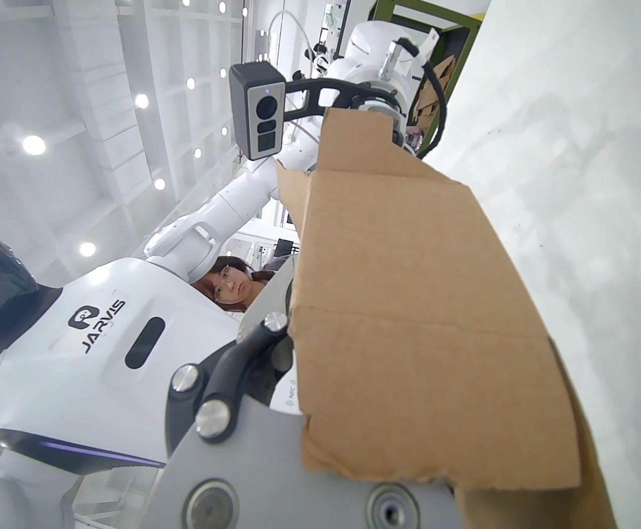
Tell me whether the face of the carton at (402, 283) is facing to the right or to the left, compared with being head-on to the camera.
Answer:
to the right
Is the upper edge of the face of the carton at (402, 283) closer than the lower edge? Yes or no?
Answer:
no
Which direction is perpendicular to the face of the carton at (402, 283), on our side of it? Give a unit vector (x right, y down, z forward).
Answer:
(0.07, -0.59, -0.81)
